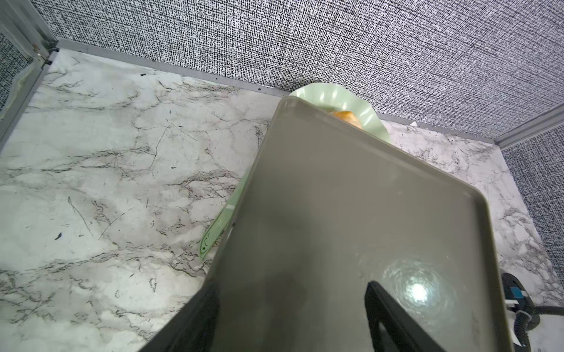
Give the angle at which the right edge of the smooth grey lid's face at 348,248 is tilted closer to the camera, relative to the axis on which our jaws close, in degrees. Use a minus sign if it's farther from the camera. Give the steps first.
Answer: Normal (right, down, forward): x=0.25, y=-0.37, z=-0.90
Line between the fingertips: x=1.00, y=0.00, z=-0.02
Result: -16
